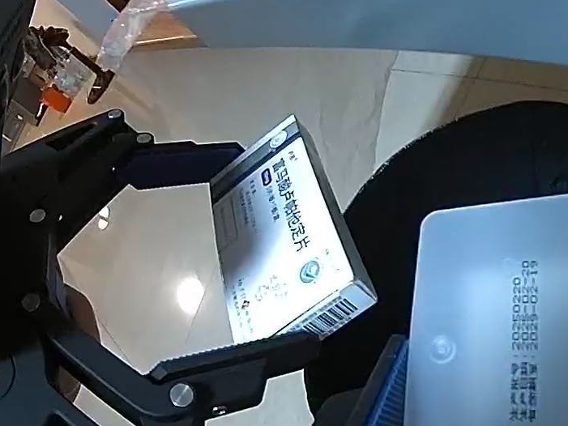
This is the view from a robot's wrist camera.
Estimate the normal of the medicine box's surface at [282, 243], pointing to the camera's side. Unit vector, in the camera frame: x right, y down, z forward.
x=-0.59, y=-0.50, z=-0.64
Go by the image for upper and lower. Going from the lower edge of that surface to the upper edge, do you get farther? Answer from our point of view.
Yep.
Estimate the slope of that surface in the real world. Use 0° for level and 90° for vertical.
7 degrees.
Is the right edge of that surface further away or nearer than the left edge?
Nearer.
